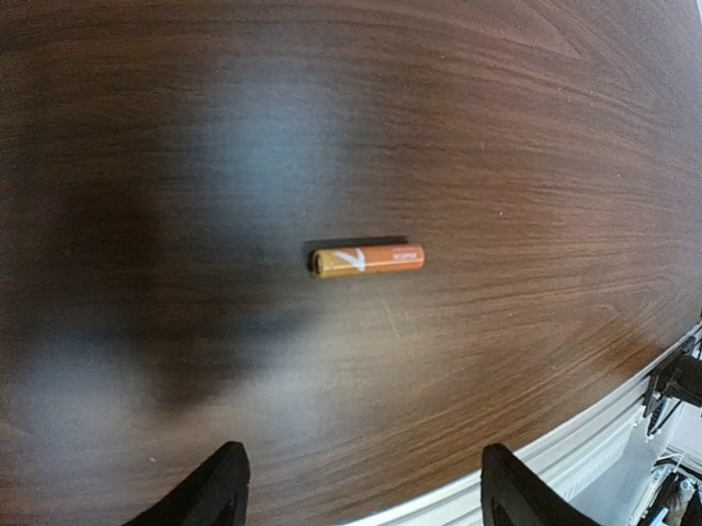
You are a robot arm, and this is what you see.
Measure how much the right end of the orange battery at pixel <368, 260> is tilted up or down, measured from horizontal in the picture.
4 degrees up.
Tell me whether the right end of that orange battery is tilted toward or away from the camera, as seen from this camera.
Away.
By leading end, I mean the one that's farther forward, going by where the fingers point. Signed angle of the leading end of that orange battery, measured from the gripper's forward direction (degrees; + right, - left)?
64
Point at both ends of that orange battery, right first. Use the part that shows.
<424, 256> and <312, 264>
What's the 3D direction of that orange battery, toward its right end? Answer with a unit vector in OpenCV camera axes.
[0.91, -0.07, 0.42]
